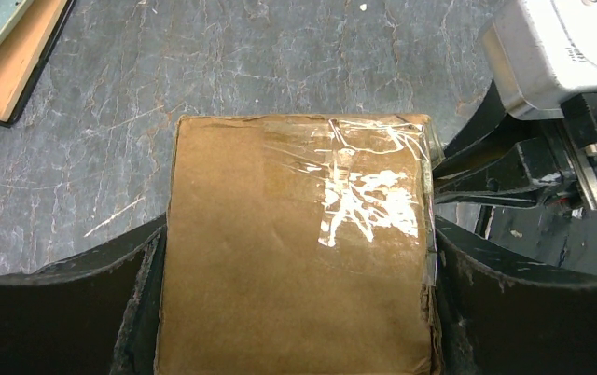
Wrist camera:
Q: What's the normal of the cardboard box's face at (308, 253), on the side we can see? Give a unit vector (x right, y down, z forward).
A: [-0.02, 0.00, -1.00]
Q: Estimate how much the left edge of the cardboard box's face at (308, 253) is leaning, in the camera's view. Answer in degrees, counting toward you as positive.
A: 0
